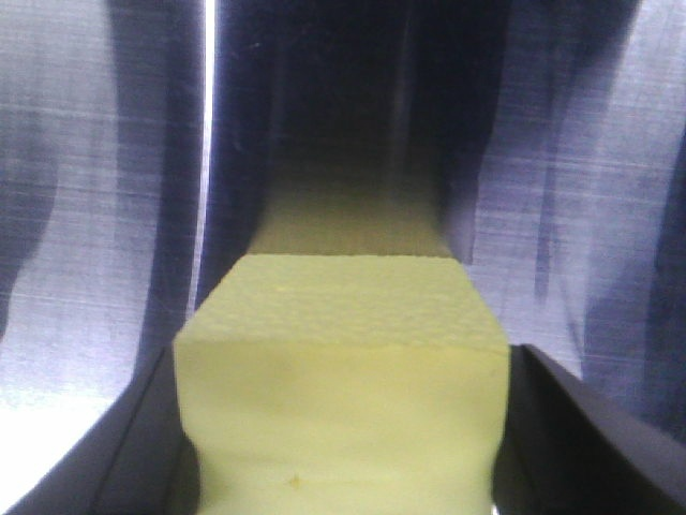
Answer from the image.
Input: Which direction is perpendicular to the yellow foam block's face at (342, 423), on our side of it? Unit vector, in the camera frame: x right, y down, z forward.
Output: [0.01, 0.25, -0.97]
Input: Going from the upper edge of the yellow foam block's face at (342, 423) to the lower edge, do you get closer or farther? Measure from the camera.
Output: Farther.
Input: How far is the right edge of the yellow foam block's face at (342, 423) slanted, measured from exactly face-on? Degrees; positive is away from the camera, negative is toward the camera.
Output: 1
